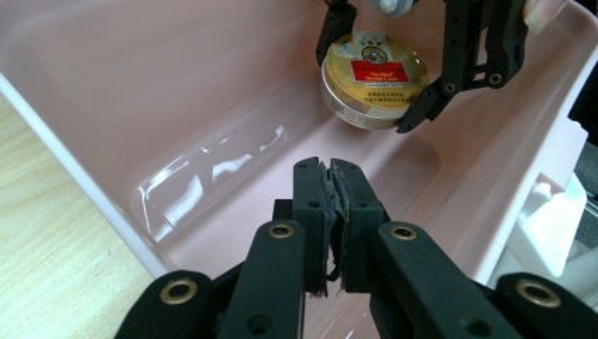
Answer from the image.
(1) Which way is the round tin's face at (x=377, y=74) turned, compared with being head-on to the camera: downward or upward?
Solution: Up.
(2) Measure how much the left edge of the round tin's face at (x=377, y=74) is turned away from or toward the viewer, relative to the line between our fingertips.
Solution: 6° toward.
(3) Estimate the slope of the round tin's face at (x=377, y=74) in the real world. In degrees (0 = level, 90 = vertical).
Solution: 5°.
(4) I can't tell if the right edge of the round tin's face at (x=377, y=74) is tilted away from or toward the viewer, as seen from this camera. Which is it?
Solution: Away.
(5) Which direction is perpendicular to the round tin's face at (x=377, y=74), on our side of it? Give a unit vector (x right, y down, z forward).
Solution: [0.11, -0.45, -0.89]
